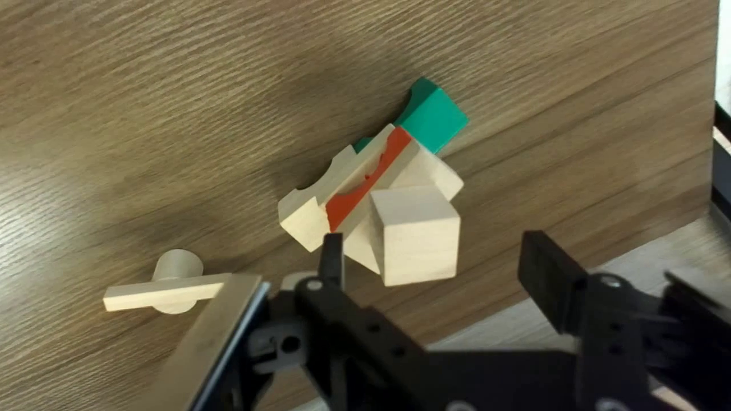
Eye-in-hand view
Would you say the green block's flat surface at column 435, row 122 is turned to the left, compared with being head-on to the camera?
No
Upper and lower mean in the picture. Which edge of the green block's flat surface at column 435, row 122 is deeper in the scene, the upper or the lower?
The lower edge
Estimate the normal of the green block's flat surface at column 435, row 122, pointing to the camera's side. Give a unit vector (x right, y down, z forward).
(0.16, 0.38, -0.91)
